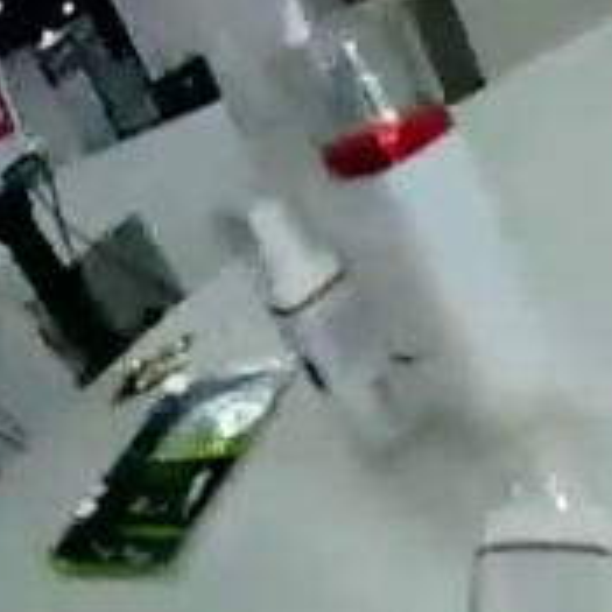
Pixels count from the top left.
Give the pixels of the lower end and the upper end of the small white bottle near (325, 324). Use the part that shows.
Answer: (396, 442) and (257, 205)
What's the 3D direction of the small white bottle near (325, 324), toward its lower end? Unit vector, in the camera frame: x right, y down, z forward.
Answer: x=0.50, y=0.82, z=0.28
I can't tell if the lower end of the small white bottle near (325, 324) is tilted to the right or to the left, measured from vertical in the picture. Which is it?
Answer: Right.
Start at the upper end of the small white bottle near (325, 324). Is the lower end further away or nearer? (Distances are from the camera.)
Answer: Further away.
